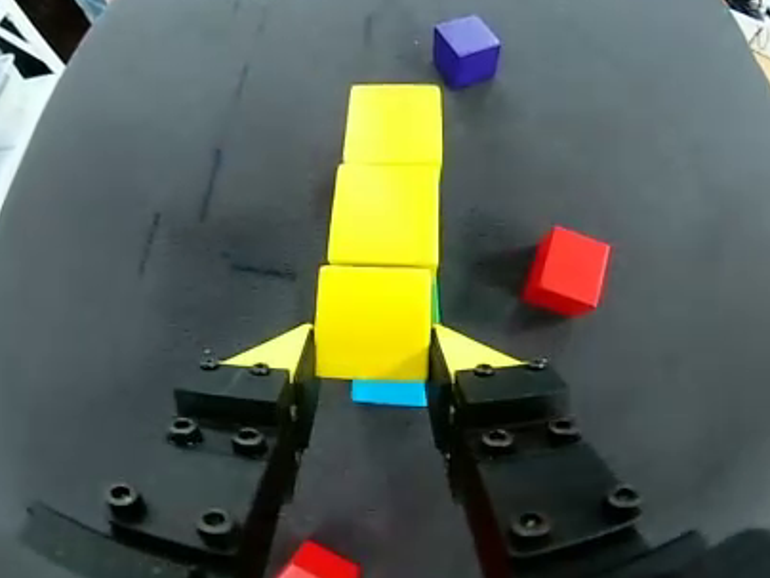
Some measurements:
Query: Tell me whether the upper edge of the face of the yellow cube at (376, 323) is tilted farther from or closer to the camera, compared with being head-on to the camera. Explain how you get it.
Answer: Normal (right, down, forward): (-0.02, 0.13, -0.99)
Result: Closer to the camera.
